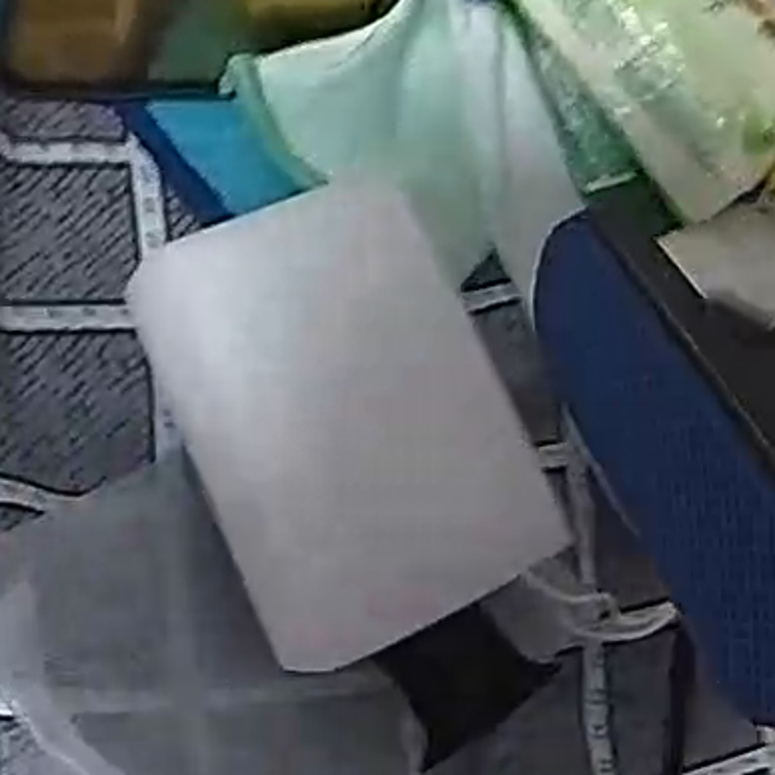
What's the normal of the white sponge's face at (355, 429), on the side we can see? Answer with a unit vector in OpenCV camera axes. (0.33, -0.17, -0.93)
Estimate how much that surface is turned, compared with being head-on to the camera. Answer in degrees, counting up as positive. 8
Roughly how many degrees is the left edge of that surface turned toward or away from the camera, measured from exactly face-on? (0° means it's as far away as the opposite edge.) 18° toward
